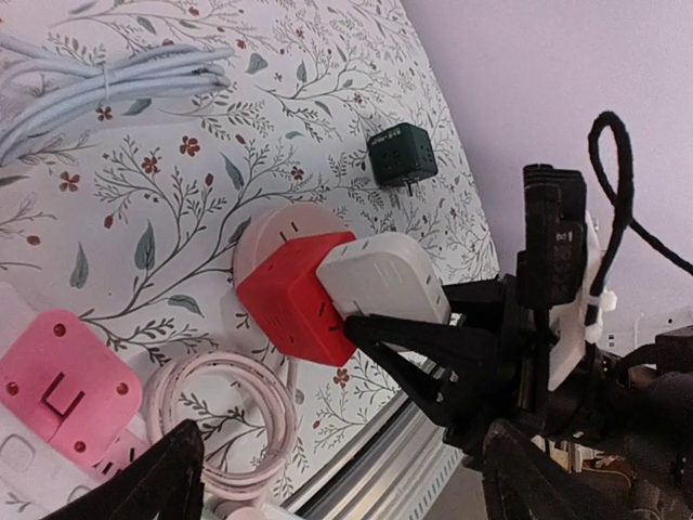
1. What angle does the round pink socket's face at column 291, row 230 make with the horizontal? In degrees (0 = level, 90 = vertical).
7 degrees
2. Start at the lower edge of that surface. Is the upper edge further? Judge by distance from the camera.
Yes
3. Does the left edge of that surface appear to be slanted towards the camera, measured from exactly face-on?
Yes
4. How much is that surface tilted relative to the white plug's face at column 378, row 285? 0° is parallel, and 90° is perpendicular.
79 degrees
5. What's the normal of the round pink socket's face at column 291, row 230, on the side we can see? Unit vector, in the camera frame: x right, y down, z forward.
(0.66, -0.13, -0.74)
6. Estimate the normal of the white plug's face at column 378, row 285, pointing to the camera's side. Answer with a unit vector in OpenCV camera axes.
(-0.42, 0.53, -0.74)
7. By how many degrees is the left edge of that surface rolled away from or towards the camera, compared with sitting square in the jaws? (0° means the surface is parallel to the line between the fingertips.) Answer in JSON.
{"direction": "away", "degrees": 25}
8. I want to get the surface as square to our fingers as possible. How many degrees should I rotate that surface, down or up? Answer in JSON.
{"turn": "up", "degrees": 10}
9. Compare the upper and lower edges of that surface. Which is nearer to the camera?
Upper
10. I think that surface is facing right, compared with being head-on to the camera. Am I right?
No
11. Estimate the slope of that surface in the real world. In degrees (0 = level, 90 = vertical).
86 degrees
